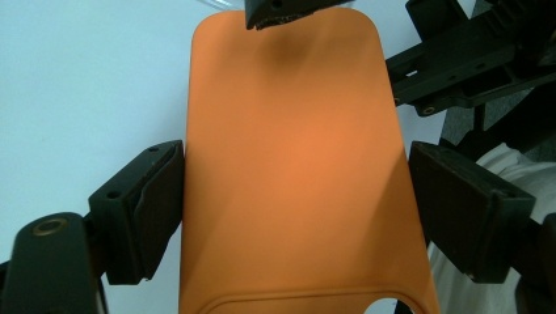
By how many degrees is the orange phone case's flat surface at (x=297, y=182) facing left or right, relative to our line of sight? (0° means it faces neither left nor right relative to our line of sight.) Right by 5°
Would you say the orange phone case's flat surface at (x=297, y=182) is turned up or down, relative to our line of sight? Up
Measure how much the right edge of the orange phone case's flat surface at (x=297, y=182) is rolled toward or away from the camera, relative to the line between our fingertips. Away from the camera by 1°
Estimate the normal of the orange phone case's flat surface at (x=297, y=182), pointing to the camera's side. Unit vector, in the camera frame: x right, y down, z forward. [0.02, -0.33, -0.94]
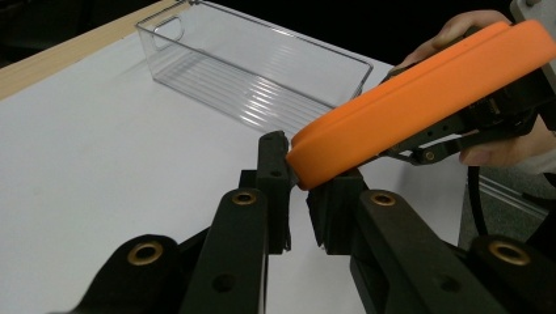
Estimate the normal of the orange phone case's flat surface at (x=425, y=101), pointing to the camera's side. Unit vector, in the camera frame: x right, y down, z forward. [-0.12, -0.04, -0.99]
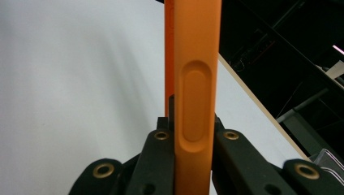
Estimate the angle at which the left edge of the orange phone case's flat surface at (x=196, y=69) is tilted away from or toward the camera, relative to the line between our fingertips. Away from the camera by 4°
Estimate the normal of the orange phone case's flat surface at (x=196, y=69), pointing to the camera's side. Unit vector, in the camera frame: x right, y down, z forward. [-0.07, 0.31, -0.95]
